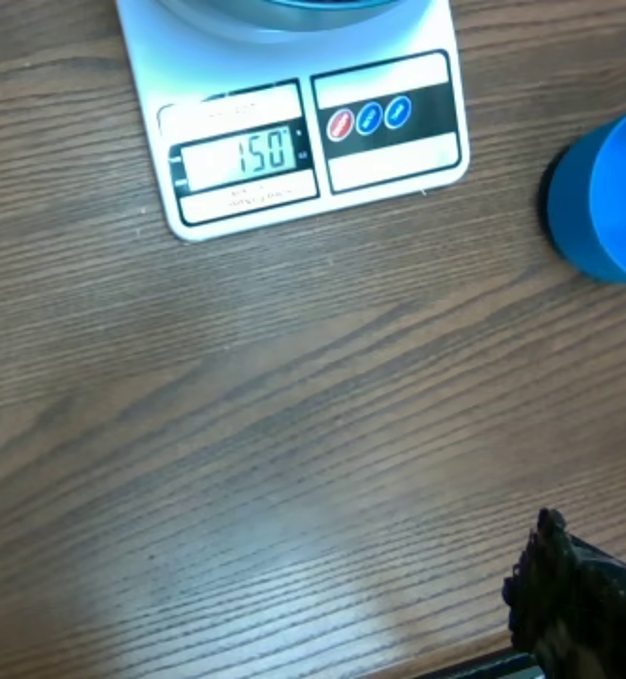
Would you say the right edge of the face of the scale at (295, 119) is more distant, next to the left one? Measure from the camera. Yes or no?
Yes

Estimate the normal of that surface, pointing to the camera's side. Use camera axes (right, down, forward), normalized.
[0.22, 0.20, -0.95]

